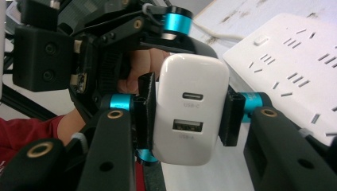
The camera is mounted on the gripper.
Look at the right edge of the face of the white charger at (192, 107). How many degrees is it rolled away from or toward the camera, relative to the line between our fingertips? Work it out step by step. Normal (right, down, forward): [-0.01, 0.17, -0.98]
Line between the fingertips: [1.00, 0.01, 0.01]
Result: 1 degree toward
